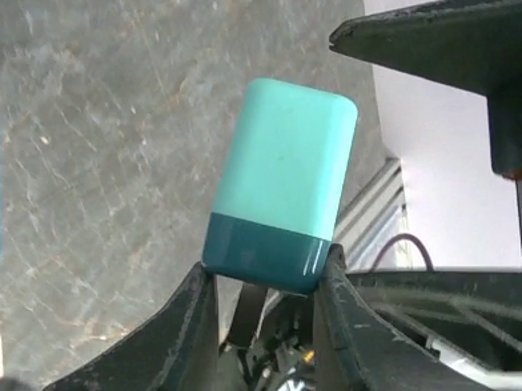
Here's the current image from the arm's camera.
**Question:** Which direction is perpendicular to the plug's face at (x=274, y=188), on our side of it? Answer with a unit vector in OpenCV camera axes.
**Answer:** (-0.08, -0.17, -0.98)

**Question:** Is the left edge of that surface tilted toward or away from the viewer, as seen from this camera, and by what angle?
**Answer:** away from the viewer by 3 deg

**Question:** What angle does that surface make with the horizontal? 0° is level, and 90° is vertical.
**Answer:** 61 deg

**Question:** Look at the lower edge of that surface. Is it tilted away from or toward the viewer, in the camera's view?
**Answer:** toward the viewer

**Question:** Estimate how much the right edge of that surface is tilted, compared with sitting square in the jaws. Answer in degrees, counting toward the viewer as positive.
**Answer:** 3

